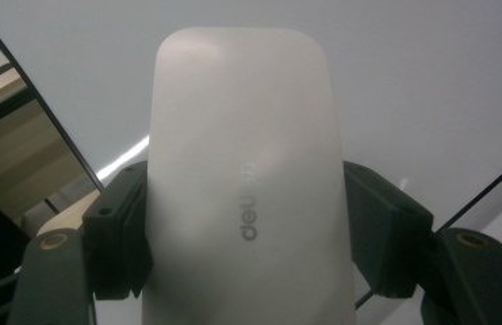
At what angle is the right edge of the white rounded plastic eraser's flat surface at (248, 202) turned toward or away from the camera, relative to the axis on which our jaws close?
Away by 1°

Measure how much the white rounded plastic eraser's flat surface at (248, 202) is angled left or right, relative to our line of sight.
Right by 7°

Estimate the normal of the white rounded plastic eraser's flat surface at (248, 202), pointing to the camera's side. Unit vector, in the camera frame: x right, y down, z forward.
(0.13, -0.25, -0.96)

